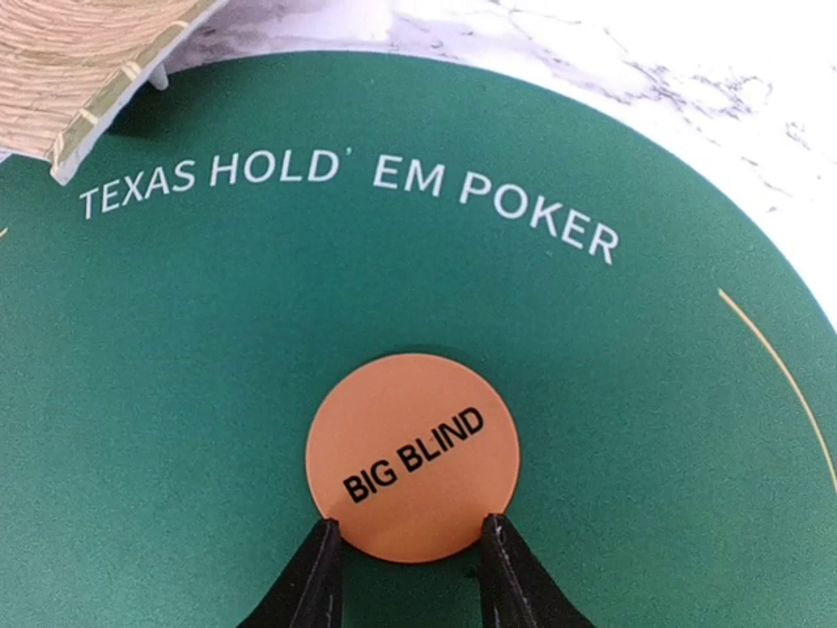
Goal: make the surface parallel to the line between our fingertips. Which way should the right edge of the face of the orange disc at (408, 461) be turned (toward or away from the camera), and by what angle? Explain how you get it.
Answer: Normal (right, down, forward): [0.05, -0.26, -0.96]
Line between the fingertips: [1.00, -0.01, 0.02]
Result: Turn it toward the camera by 2 degrees
